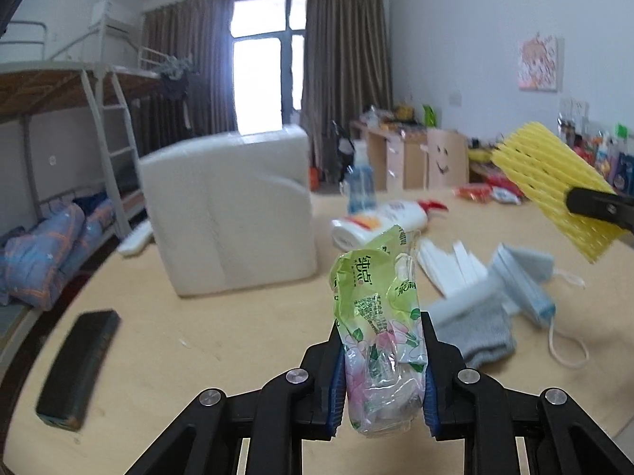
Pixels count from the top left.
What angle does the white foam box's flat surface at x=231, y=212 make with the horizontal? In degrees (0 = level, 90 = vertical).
89°
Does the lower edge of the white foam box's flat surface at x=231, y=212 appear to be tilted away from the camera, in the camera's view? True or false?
true
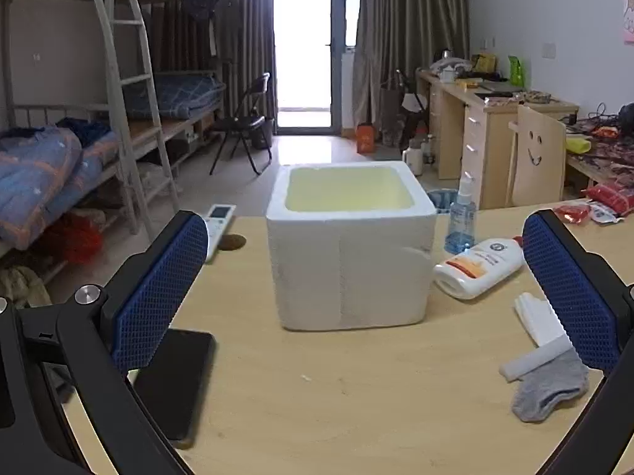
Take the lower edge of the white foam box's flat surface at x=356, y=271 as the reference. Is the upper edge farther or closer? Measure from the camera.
closer
